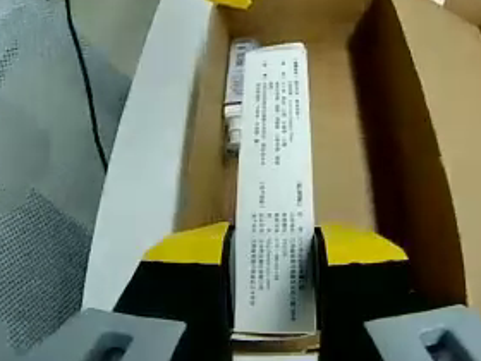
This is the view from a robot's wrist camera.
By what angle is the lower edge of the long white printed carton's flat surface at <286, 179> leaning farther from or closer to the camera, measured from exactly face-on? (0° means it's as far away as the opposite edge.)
18 degrees closer to the camera

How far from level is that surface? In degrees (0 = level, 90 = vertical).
6 degrees

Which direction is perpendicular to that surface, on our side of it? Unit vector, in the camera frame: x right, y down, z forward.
(-0.21, -0.31, -0.93)

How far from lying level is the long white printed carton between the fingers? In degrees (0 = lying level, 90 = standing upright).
4 degrees

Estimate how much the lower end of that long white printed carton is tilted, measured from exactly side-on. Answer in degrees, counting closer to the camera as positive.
20

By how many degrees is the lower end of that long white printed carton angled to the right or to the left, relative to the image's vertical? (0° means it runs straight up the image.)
1 degree to the left

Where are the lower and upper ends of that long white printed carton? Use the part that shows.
<271, 334> and <277, 43>

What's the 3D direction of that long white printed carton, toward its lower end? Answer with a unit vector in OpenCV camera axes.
(-0.06, 0.95, -0.31)

